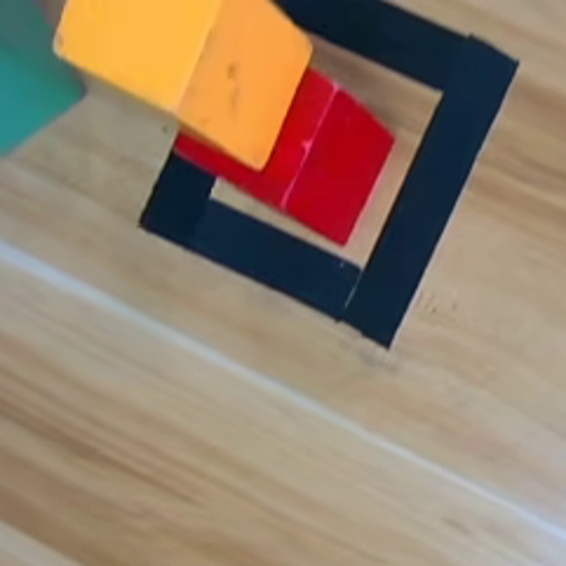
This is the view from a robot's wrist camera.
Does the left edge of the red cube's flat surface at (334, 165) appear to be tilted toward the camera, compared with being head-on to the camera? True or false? true
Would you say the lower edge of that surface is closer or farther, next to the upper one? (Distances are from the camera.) farther
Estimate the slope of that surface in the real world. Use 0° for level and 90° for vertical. 90°
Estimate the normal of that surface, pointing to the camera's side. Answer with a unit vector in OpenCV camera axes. (0.76, 0.38, -0.52)
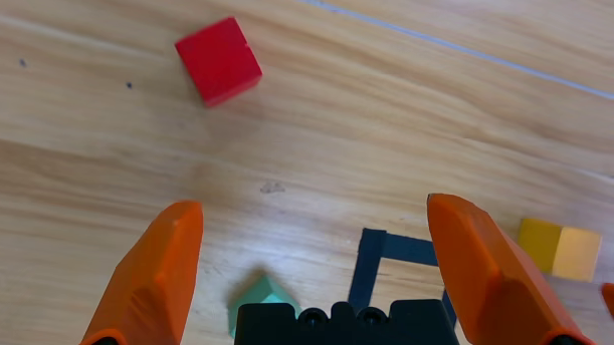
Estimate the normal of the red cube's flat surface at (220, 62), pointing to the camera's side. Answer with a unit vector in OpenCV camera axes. (0.20, 0.05, -0.98)
